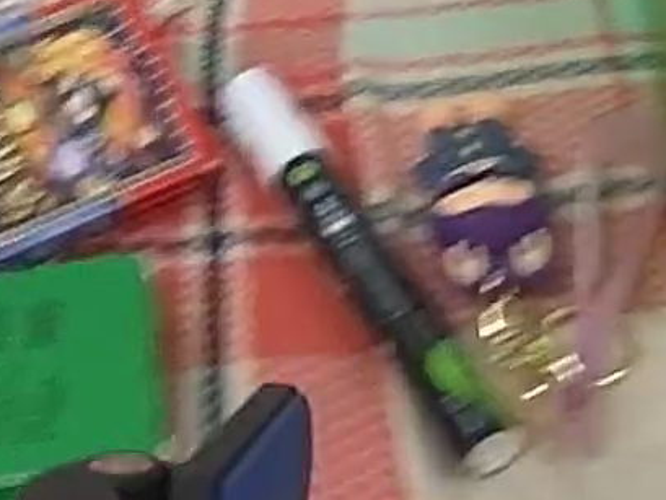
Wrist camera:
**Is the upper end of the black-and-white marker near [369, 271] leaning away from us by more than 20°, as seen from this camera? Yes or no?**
Yes

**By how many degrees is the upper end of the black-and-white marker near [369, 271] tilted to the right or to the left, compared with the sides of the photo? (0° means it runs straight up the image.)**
35° left

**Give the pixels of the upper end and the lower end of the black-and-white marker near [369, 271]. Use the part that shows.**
[235, 73] and [508, 466]

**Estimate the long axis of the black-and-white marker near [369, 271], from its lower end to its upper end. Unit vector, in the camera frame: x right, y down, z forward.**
(-0.42, -0.63, 0.65)

